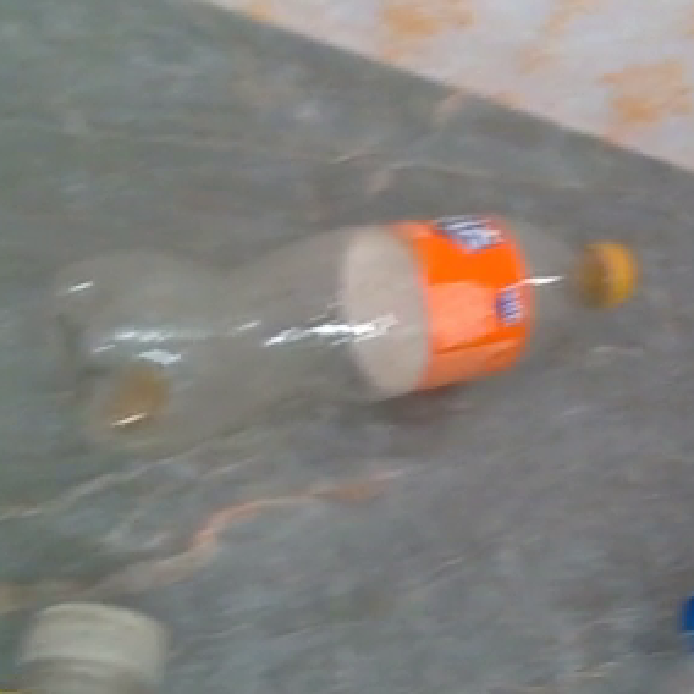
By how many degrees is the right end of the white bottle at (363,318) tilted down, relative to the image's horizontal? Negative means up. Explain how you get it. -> Ends: right (634,259); left (71,381)
Result: -12
